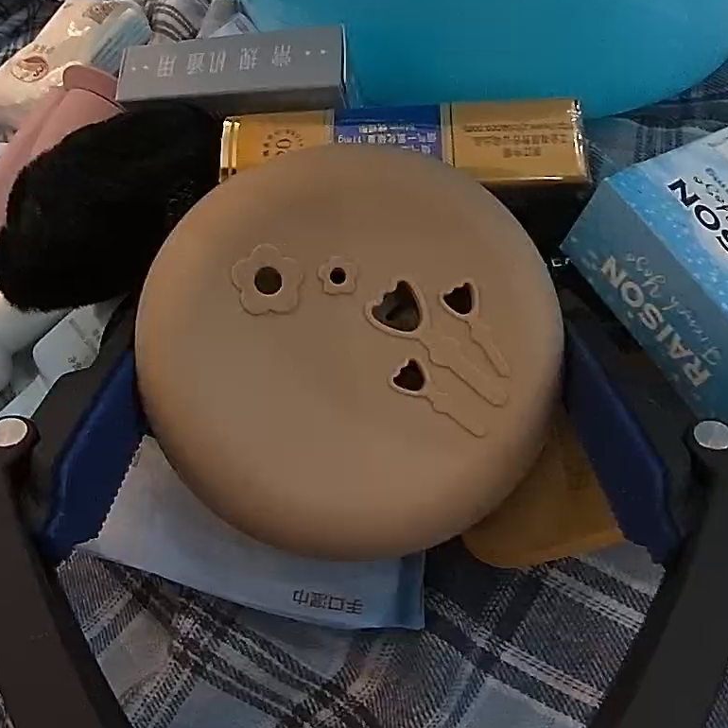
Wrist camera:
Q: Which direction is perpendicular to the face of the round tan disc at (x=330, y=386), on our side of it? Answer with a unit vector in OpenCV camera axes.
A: [0.09, -0.12, -0.99]
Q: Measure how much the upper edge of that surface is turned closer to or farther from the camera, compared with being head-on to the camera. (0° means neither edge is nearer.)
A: 5 degrees farther from the camera
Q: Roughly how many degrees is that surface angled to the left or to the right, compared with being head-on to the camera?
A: 2 degrees to the right
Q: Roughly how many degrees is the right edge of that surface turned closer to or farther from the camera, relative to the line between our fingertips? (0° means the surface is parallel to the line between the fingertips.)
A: 5 degrees farther from the camera
